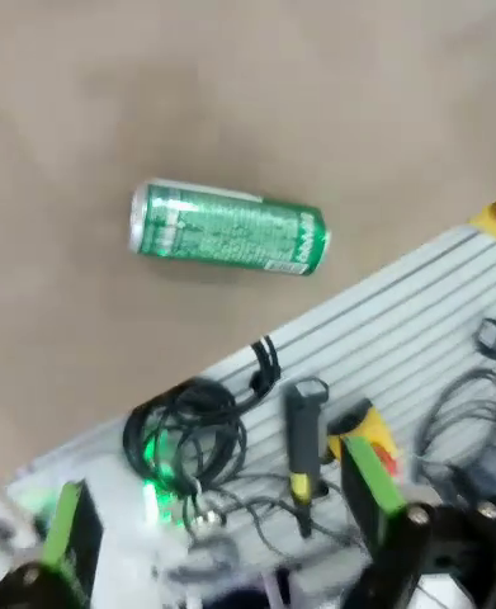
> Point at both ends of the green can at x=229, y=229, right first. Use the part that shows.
x=327, y=249 and x=130, y=213
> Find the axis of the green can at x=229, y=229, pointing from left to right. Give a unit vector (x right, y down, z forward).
(0.93, 0.13, 0.35)
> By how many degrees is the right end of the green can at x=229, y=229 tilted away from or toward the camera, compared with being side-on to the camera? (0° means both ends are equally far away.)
18° away from the camera
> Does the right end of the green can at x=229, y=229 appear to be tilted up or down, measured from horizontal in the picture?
down
